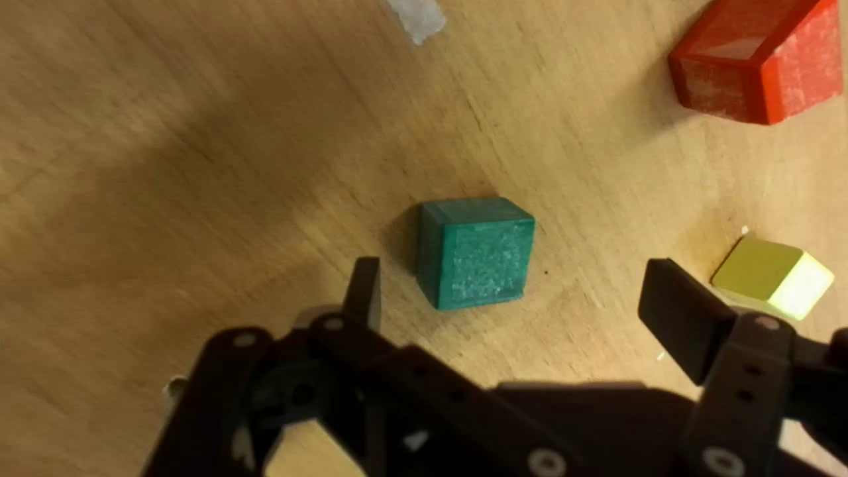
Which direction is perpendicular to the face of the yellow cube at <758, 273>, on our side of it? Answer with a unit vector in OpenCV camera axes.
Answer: [-0.78, -0.46, -0.43]
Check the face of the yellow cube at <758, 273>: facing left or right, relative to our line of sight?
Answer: left
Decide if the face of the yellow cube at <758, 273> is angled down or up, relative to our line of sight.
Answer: up
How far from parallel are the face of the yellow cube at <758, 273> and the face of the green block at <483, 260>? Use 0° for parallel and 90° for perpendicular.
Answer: 89°
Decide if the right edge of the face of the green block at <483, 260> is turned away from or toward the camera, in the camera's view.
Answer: away
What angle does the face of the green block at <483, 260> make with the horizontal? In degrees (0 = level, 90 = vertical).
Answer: 1°
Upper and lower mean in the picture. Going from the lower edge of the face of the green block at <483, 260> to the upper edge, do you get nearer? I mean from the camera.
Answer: yes
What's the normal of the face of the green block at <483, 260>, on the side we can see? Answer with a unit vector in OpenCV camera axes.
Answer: [0.31, 0.35, -0.89]
